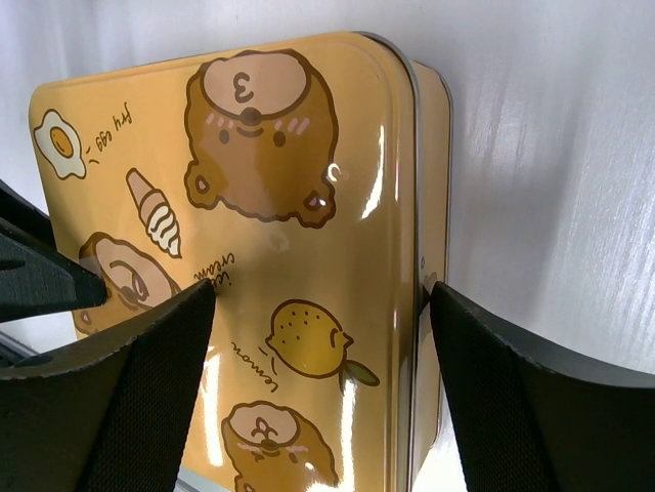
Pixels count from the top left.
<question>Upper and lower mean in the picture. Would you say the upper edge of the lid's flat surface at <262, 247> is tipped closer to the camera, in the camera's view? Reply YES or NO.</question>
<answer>YES</answer>
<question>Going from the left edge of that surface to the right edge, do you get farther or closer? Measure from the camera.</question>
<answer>closer</answer>
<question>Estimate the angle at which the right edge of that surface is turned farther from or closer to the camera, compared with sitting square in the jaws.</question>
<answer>closer by 28°</answer>
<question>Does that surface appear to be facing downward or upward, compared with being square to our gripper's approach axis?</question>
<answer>up</answer>
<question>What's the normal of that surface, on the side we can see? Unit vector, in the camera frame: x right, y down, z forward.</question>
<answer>x=-0.48, y=0.24, z=-0.84</answer>
